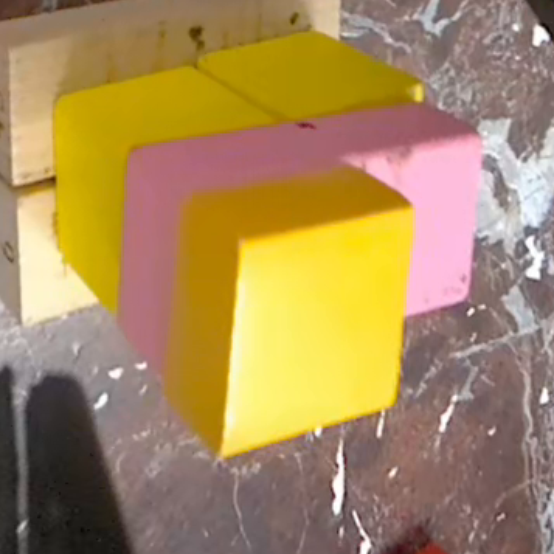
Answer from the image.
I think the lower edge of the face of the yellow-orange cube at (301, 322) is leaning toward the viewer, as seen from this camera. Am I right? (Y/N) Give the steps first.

Normal (right, down, forward): x=0.59, y=0.41, z=-0.69
Result: N

